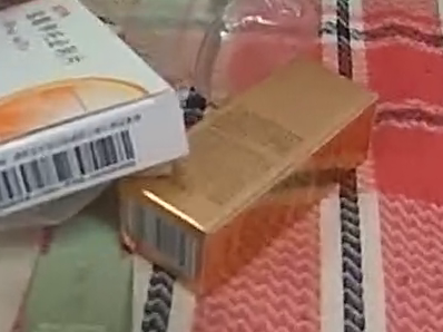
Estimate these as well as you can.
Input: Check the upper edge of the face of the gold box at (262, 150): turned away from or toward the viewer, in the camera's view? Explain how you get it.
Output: Normal (right, down, forward): (0.09, -0.75, -0.66)
Result: Away.
